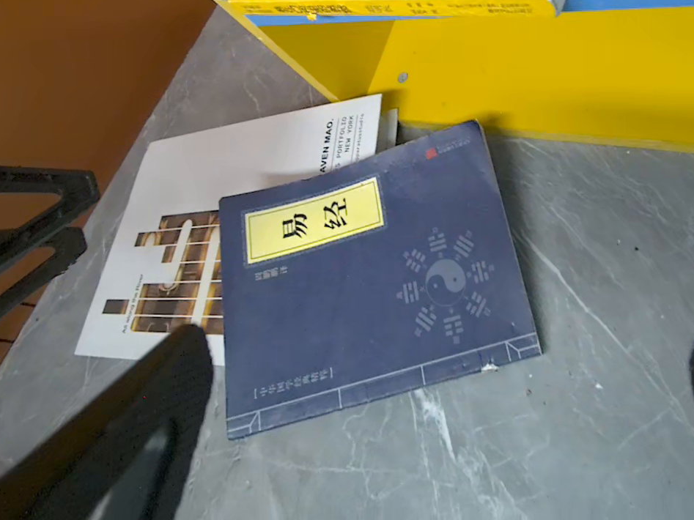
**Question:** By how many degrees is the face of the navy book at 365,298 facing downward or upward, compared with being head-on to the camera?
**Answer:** 5° upward.

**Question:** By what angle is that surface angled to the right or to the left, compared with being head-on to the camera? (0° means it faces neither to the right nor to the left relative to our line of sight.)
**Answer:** 21° to the left.

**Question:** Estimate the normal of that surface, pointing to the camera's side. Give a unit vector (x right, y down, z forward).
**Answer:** [-0.38, -0.15, -0.91]

